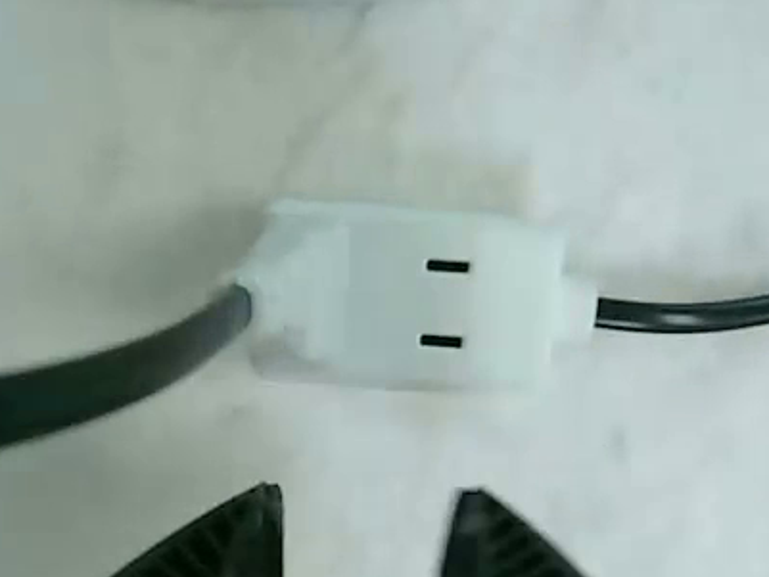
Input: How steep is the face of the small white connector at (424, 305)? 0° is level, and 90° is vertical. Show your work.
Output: Normal (right, down, forward): (0.02, 0.04, -1.00)
Up: (0.01, 0.04, -1.00)
Result: 1 degree.
